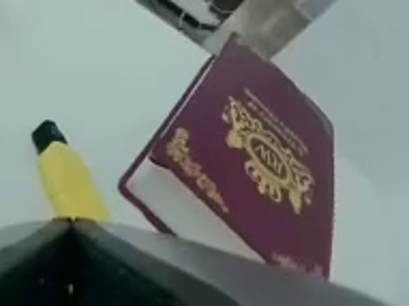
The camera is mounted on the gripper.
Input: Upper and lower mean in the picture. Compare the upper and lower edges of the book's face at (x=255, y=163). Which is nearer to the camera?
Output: the lower edge
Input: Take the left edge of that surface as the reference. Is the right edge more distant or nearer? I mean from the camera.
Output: more distant
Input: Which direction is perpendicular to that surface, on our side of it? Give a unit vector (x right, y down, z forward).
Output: [0.66, -0.44, -0.61]
